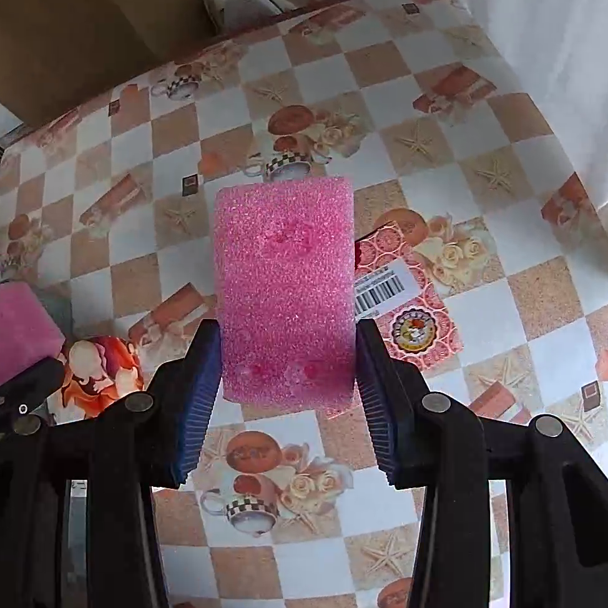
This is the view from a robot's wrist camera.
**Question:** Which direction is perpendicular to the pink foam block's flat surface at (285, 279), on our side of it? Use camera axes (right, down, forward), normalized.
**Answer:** (-0.15, 0.09, -0.99)

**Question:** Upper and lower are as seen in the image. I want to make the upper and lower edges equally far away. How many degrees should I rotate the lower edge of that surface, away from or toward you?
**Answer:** Turn it toward me by 1 degree

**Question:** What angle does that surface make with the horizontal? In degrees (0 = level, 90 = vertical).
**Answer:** 15 degrees

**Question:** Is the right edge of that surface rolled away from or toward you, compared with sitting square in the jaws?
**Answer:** Toward

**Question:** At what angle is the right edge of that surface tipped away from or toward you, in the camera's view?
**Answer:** Toward by 11 degrees

